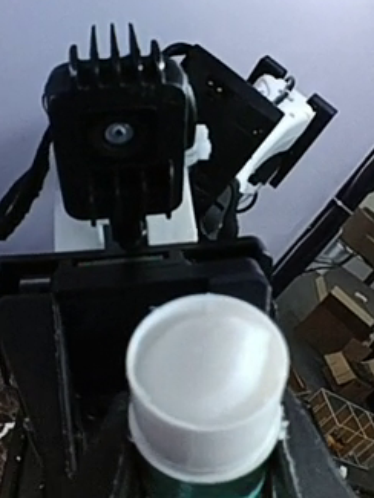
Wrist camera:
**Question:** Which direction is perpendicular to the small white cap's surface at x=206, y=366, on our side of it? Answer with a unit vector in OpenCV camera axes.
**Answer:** [-0.01, -0.44, -0.90]

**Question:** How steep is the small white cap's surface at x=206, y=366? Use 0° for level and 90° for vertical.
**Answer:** 54°

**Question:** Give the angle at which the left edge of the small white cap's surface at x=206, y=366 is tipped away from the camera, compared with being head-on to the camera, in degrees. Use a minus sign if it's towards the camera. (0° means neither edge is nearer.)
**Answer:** -1

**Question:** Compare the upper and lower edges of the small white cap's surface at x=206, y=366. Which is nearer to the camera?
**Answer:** the lower edge

